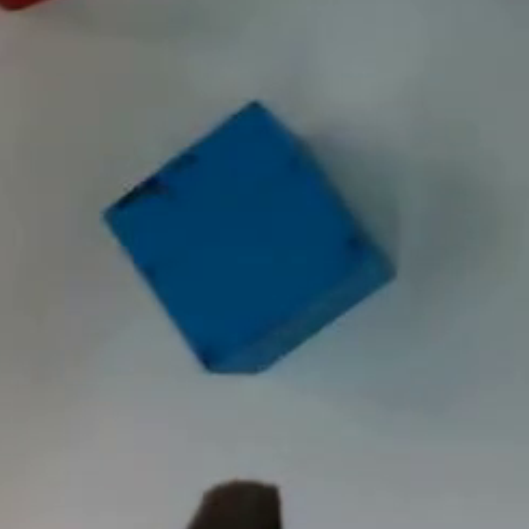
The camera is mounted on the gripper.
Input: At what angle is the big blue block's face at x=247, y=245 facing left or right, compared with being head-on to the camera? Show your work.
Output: Normal (right, down, forward): x=-0.24, y=-0.12, z=-0.96
Result: left by 15 deg
